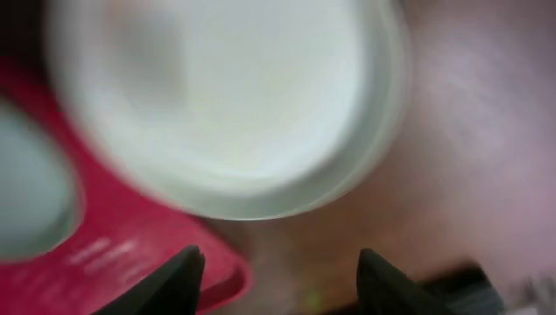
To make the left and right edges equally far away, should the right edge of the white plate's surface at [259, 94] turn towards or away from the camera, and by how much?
0 degrees.
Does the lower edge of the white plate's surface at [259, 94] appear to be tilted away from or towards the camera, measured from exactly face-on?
Away.
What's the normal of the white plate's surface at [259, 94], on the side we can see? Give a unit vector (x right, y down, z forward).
[0.05, 0.51, -0.86]
